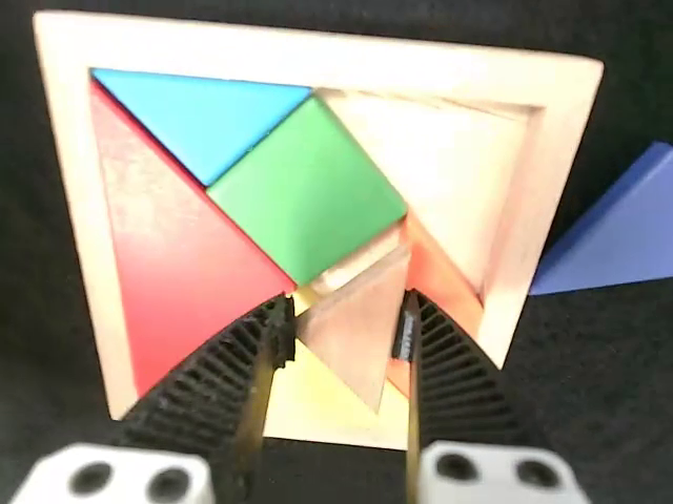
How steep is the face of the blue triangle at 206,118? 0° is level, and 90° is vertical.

2°

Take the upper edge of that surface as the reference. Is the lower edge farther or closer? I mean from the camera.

farther

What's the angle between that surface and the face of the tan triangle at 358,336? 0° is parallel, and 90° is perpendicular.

7°

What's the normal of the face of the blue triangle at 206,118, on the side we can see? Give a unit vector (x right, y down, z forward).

x=-0.03, y=0.46, z=-0.89

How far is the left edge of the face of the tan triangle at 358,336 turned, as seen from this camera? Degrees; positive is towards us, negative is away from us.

5

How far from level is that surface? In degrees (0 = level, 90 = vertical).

8°

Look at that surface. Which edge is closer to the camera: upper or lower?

the upper edge

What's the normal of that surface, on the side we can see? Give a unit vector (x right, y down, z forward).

x=0.04, y=0.38, z=-0.92

